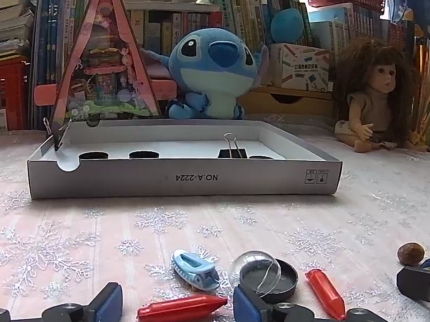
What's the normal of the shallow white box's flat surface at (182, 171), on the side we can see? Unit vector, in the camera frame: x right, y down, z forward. [0.25, 0.27, -0.93]
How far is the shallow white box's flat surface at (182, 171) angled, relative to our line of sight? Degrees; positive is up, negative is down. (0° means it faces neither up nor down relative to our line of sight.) -18
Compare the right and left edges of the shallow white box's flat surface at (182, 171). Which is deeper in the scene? The right edge.
